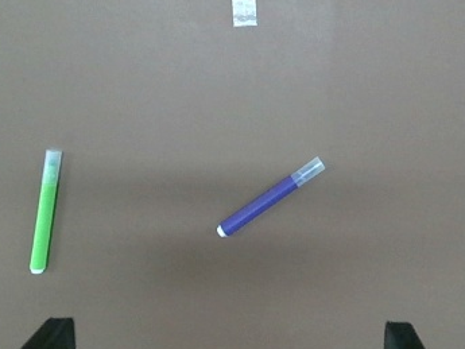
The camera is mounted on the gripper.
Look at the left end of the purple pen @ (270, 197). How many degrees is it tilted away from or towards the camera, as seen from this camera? away from the camera by 4 degrees
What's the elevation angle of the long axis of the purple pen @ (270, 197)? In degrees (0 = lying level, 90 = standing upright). 2 degrees
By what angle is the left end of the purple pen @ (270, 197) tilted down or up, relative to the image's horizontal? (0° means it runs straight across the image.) down by 35 degrees
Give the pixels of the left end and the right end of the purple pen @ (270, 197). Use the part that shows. (218, 234) and (321, 162)
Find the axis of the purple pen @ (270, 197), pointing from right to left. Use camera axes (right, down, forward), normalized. x=-0.82, y=0.57, z=0.10
